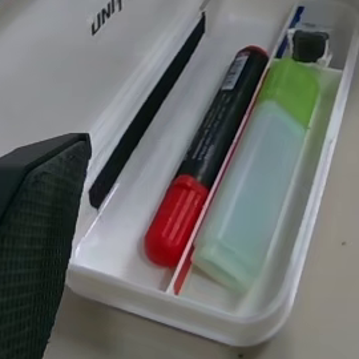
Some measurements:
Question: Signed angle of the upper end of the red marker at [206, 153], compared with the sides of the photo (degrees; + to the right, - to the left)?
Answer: 25

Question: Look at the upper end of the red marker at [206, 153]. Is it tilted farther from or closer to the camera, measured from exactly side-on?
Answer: Farther.

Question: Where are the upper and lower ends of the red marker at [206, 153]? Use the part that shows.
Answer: [256, 46] and [156, 263]

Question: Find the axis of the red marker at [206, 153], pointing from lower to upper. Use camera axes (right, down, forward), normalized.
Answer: (0.37, -0.77, 0.53)

